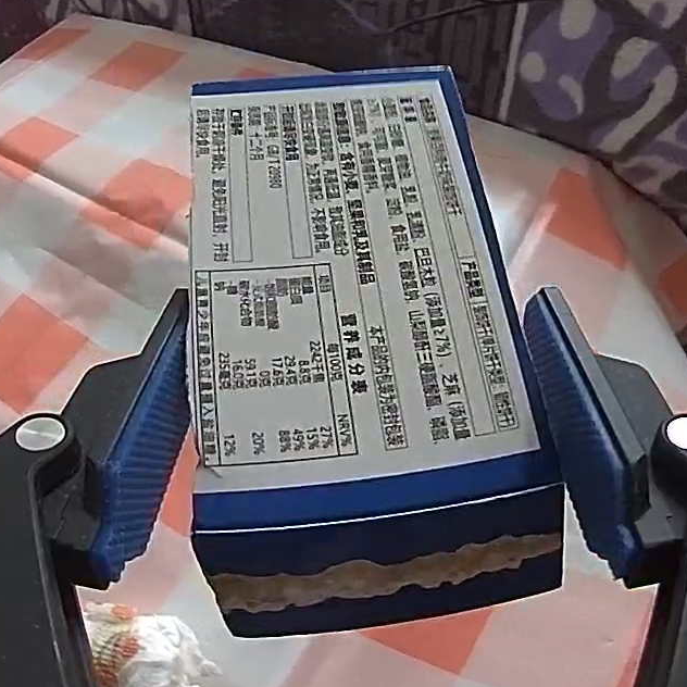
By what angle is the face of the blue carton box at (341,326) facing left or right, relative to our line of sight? right by 2 degrees
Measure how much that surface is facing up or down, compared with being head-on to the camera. up by 20 degrees
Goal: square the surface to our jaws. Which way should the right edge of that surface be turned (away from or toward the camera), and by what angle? turn it toward the camera by 4 degrees
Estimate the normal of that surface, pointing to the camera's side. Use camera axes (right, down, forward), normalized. x=0.03, y=-0.32, z=-0.95
